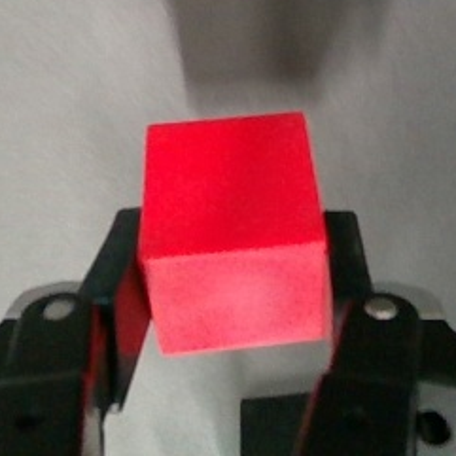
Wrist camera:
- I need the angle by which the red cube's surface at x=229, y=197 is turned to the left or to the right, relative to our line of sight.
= 5° to the left
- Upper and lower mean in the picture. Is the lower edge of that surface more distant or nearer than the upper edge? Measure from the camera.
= nearer
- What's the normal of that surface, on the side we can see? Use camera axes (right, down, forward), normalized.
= [-0.07, -0.56, -0.82]
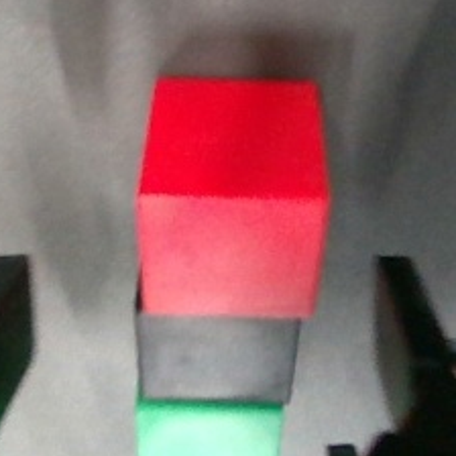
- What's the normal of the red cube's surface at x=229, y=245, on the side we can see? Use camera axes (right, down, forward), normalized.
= [-0.01, 0.69, -0.73]
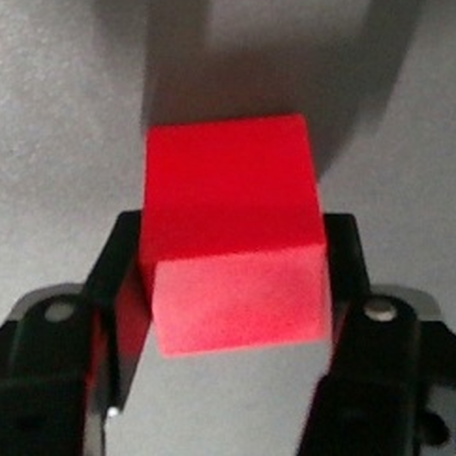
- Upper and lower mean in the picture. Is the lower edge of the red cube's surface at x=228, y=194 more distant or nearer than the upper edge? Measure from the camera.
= nearer
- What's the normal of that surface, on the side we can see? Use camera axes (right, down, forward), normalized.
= [-0.05, -0.66, -0.75]
